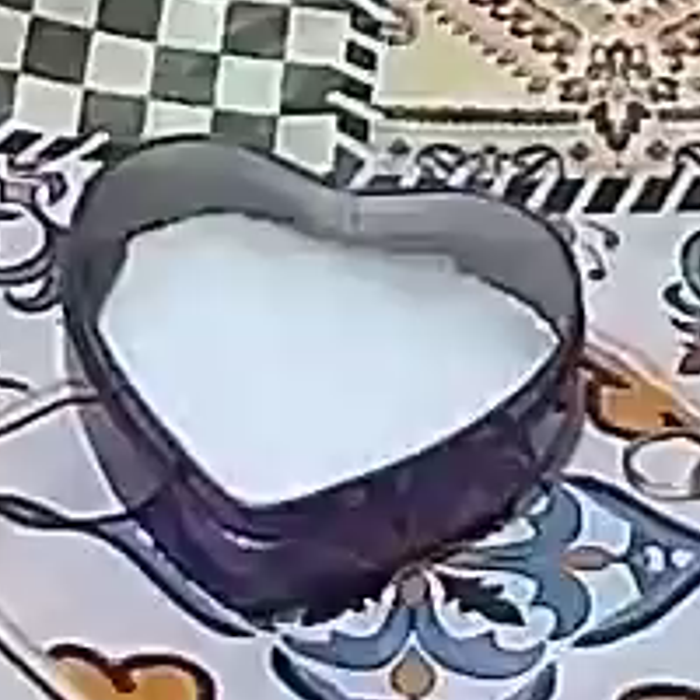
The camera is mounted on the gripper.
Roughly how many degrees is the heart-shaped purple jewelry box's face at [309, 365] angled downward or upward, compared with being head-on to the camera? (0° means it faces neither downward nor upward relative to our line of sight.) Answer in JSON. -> {"direction": "up", "degrees": 42}
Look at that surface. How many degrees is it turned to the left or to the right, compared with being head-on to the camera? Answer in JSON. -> {"direction": "right", "degrees": 4}
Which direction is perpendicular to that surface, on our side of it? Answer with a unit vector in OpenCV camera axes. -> x=0.06, y=-0.67, z=-0.74
